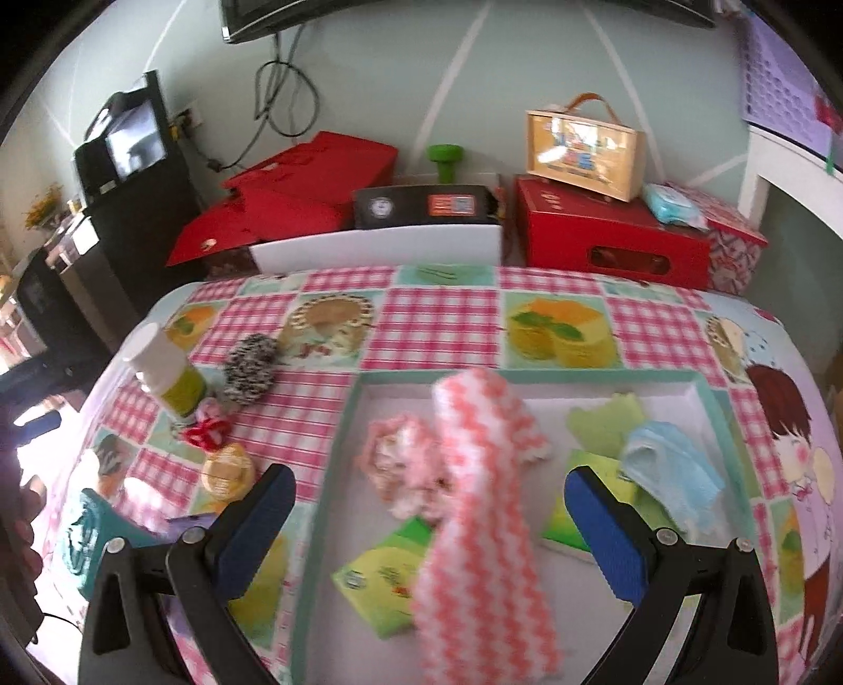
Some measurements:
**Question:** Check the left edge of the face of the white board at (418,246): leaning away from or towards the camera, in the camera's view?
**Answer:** Away.

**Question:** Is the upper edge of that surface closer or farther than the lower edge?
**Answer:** Closer.

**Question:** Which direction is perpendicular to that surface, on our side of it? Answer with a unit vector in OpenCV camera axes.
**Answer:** [-0.19, 0.50, -0.84]

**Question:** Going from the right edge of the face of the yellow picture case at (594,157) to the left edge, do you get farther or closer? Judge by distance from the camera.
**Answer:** Farther.

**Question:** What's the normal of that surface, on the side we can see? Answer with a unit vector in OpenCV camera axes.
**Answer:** [-0.73, 0.52, -0.44]

